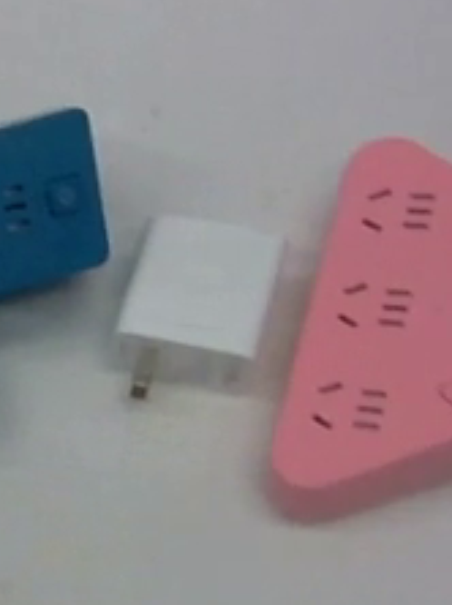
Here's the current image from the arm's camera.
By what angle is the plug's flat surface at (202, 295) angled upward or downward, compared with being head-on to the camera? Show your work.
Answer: Normal (right, down, forward): [0.09, -0.53, -0.84]
Result: Upward by 33°
